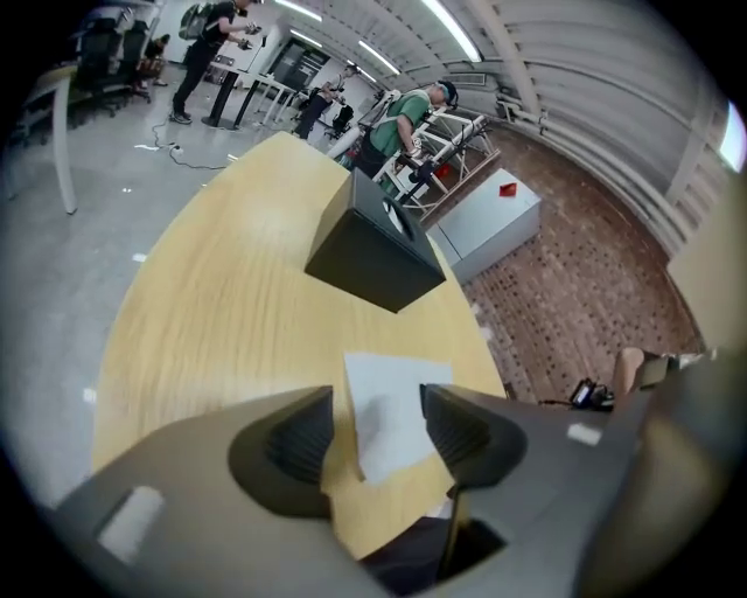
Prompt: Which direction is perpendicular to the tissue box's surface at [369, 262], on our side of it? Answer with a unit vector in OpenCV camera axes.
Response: x=0.10, y=0.75, z=-0.65

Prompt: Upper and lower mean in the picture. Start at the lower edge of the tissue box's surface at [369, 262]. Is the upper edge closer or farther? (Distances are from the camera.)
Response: Closer

